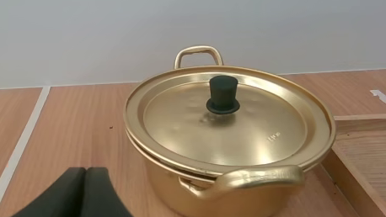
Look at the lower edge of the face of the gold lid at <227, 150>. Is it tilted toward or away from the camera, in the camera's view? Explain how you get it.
Normal (right, down, forward): (0.02, -0.86, -0.51)
Result: toward the camera

